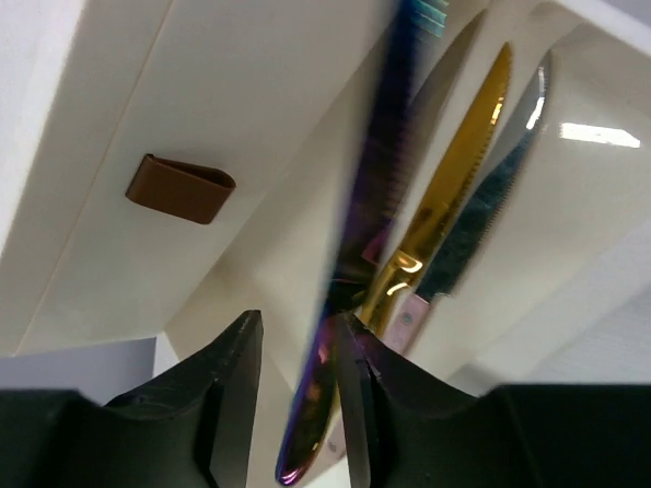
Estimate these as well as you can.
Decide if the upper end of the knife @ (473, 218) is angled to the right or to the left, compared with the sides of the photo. right
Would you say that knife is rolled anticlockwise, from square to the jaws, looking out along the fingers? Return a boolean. false
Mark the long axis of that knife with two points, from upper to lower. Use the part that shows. (563, 58) and (396, 351)
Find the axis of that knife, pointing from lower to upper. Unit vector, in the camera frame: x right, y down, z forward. [0.41, -0.88, -0.26]
